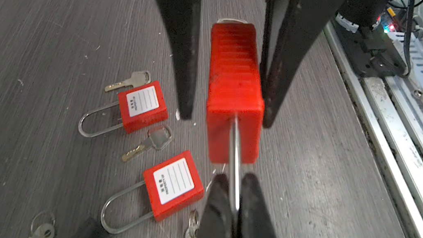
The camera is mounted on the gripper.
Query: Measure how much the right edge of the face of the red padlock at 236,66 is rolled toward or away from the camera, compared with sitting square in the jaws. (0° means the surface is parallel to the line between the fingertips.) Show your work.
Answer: Normal (right, down, forward): x=-0.02, y=-0.55, z=-0.84
Line between the fingertips: x=1.00, y=0.00, z=-0.06
Result: 2 deg away
